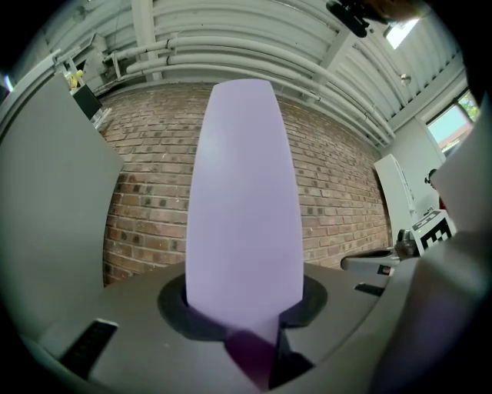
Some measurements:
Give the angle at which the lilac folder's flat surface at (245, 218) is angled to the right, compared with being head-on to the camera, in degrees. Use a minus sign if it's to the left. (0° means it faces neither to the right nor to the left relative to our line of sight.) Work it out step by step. Normal (right, down, forward): [0.06, -0.25, -0.97]
Result: 3
